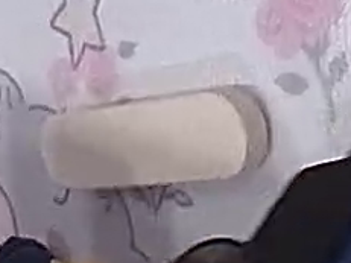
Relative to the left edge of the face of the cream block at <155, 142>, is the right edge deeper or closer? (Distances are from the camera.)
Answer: closer
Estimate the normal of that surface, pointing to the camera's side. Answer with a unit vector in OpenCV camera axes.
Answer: x=-0.65, y=0.16, z=-0.74
